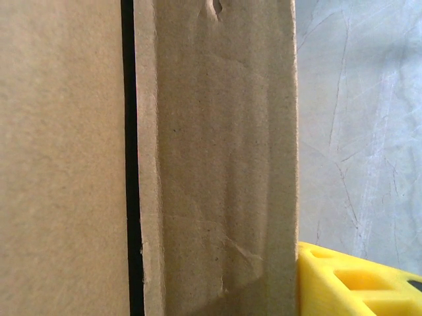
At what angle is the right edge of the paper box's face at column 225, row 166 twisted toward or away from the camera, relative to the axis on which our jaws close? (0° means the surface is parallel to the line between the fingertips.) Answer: 3 degrees toward
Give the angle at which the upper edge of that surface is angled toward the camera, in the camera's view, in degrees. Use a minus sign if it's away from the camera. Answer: 3
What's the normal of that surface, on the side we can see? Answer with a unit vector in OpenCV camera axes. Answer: [-0.05, 0.03, -1.00]
